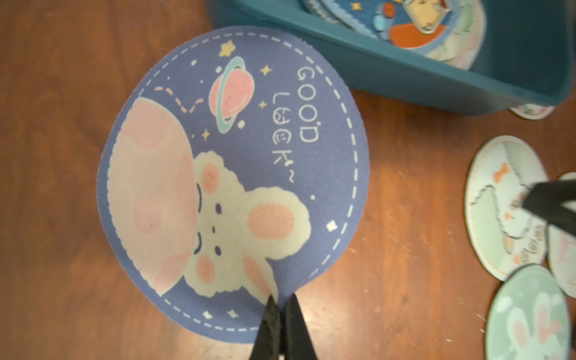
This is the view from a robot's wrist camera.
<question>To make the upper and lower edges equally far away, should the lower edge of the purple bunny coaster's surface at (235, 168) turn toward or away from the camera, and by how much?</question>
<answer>turn it away from the camera by 4°</answer>
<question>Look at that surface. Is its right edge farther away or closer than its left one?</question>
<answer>closer</answer>
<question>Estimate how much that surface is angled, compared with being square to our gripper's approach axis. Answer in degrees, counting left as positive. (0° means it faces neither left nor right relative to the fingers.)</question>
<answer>12</answer>
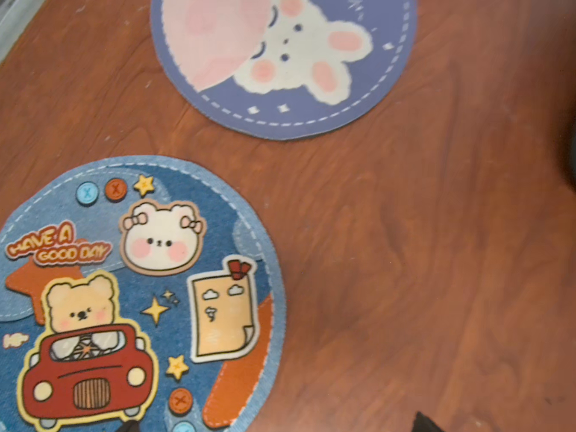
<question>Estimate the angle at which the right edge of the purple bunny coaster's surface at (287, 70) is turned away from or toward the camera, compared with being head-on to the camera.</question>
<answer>away from the camera by 1°</answer>
